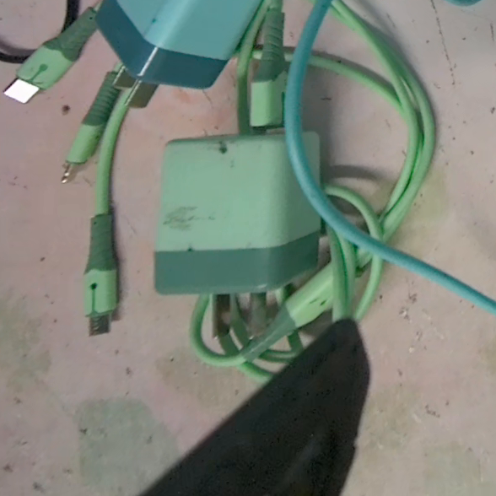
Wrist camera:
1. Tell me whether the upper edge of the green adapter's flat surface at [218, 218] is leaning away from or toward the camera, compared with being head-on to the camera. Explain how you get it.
Normal (right, down, forward): (-0.56, 0.17, -0.81)
Result: toward the camera
